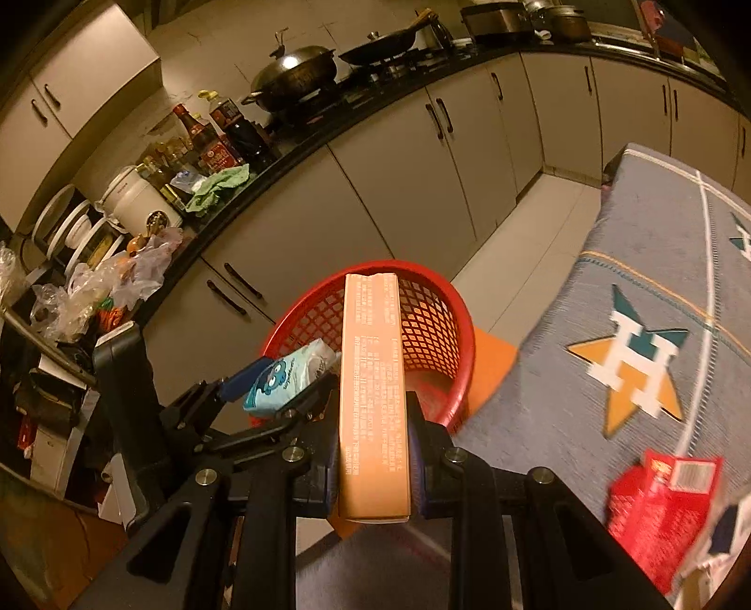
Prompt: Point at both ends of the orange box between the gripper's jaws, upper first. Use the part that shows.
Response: 373,273 and 375,522

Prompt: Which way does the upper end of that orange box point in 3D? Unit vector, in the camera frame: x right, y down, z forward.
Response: x=-0.01, y=-0.78, z=0.62

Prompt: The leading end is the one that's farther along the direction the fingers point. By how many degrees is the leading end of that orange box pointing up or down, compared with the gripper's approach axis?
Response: 41° up

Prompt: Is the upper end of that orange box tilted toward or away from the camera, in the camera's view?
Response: away

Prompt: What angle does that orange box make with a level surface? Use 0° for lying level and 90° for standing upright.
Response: 1°

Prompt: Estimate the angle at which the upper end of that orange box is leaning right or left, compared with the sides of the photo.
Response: 0°

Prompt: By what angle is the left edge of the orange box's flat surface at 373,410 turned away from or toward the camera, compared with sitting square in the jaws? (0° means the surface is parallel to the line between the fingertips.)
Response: 1° toward

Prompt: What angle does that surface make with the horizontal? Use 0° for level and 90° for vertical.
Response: 25°

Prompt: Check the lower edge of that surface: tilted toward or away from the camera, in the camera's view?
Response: toward

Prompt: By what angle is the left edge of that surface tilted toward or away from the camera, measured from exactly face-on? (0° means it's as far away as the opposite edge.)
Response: 1° toward

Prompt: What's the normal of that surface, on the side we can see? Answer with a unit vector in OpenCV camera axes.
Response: x=0.03, y=-0.62, z=-0.78

